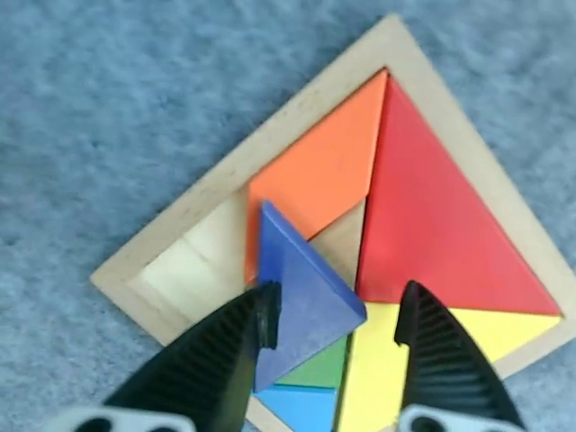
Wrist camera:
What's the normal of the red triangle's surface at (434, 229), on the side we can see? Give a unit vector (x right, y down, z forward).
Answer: (-0.03, 0.38, -0.92)
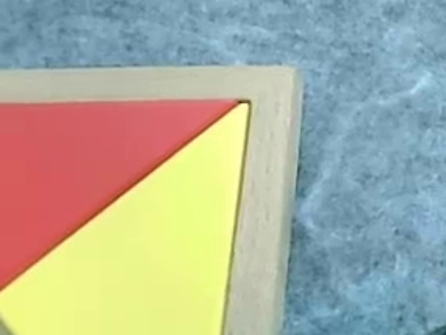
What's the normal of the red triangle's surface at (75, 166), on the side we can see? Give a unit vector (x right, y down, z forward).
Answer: (-0.31, -0.43, -0.85)
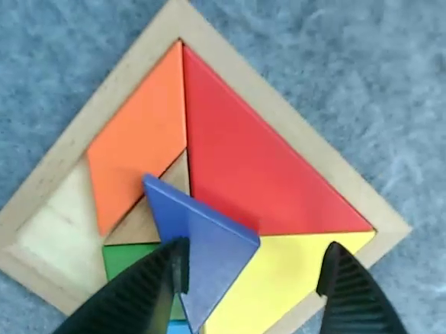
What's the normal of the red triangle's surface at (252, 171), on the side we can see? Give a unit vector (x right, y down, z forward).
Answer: (0.08, 0.23, -0.97)
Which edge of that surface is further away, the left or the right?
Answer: right
